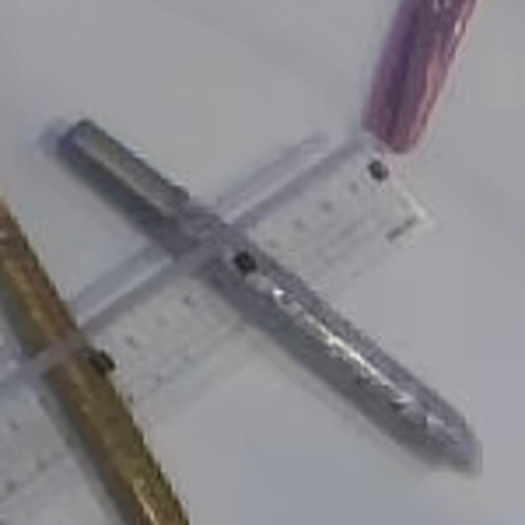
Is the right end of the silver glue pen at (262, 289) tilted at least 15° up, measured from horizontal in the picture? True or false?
false
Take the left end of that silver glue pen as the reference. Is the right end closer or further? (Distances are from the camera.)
further
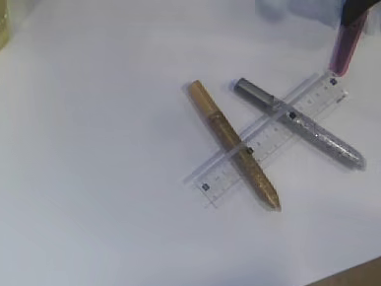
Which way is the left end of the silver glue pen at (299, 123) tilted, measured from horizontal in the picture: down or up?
up
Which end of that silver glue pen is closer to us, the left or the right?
the left end
